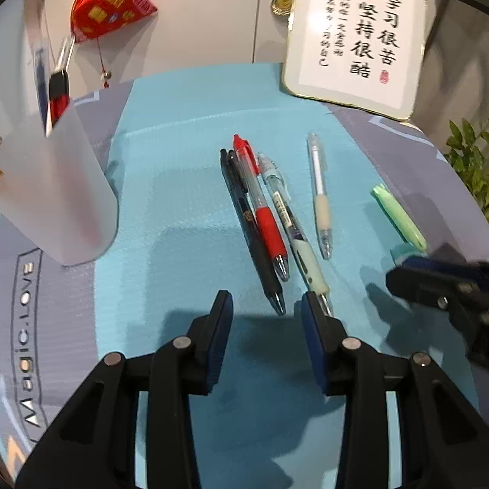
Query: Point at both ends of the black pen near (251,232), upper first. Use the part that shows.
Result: (222,149) and (282,315)
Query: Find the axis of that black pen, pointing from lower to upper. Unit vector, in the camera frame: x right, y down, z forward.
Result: [-0.28, -0.84, 0.46]
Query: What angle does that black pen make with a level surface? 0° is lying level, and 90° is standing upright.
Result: 1 deg
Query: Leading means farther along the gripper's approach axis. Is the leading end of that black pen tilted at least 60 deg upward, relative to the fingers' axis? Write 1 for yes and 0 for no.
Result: 0
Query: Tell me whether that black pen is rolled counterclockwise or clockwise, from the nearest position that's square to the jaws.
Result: CCW
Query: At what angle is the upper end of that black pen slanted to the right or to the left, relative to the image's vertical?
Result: 20 deg left
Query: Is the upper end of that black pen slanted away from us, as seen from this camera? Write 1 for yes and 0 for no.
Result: 1
